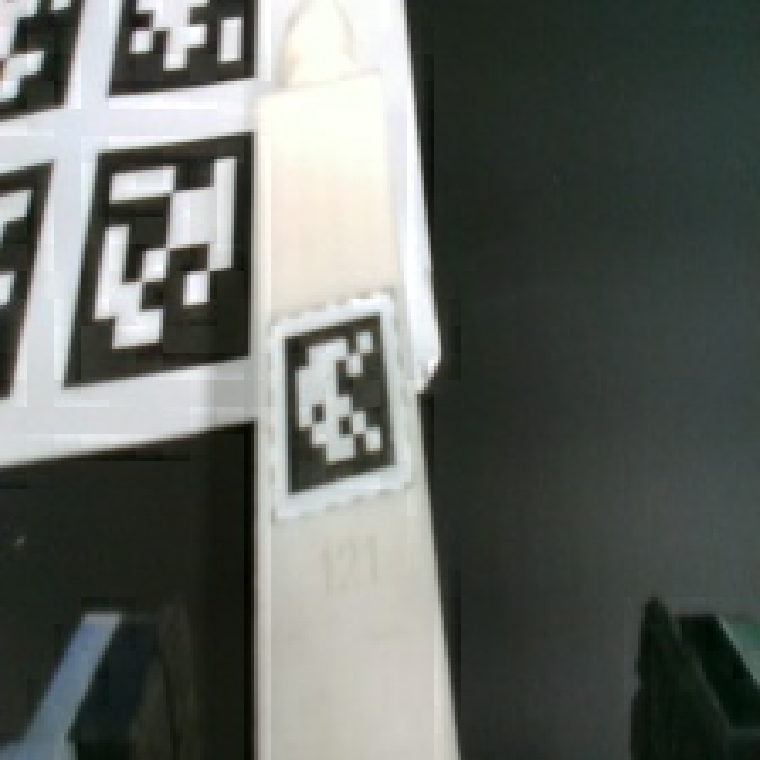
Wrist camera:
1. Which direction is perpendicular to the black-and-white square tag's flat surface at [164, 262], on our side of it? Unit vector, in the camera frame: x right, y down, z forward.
[-0.04, -0.54, -0.84]
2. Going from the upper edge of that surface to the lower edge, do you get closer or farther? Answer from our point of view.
closer
